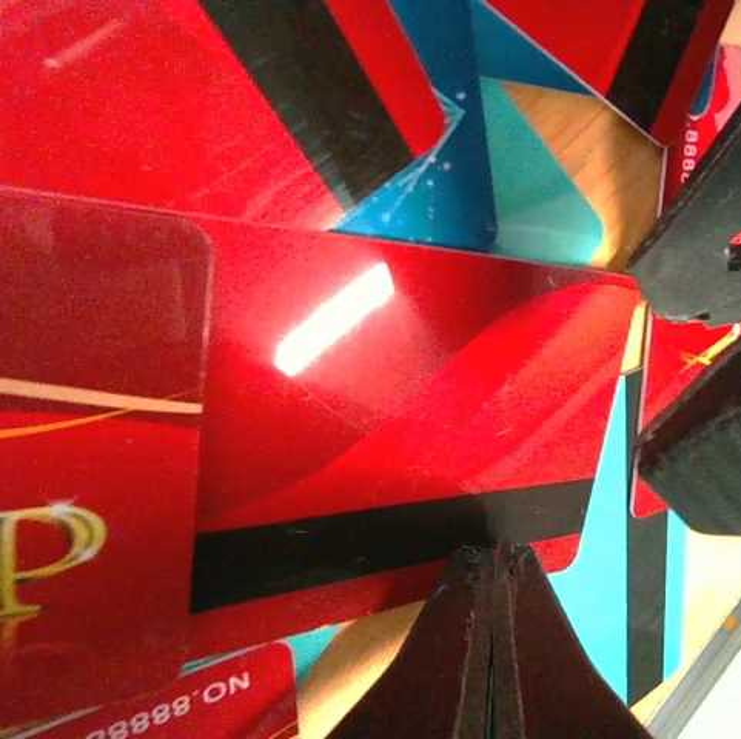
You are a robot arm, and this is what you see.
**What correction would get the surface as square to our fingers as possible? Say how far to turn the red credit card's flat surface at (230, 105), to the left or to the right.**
Turn it to the left by 35 degrees.

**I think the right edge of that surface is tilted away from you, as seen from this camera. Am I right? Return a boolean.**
True

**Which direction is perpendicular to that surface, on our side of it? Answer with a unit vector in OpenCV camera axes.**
[0.40, 0.29, -0.87]

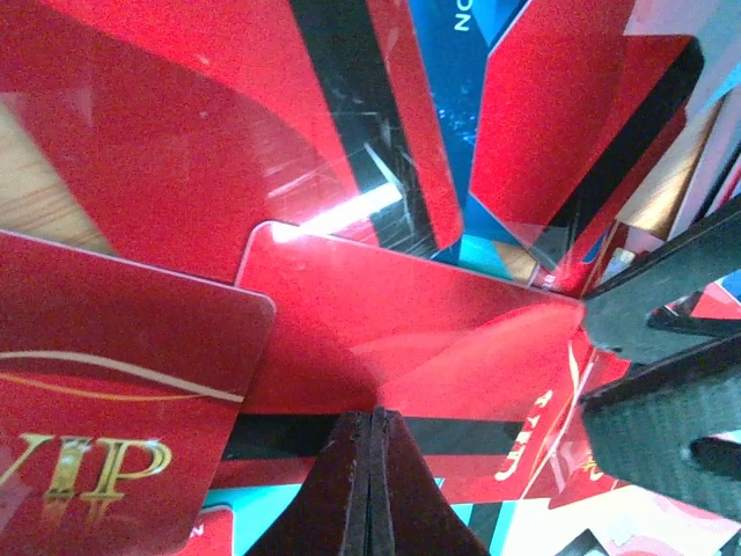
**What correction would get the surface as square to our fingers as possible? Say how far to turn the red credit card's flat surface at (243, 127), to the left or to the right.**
Turn it to the left by 25 degrees.

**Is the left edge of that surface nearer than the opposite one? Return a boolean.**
True

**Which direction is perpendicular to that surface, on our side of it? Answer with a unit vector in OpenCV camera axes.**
[0.41, 0.38, -0.83]

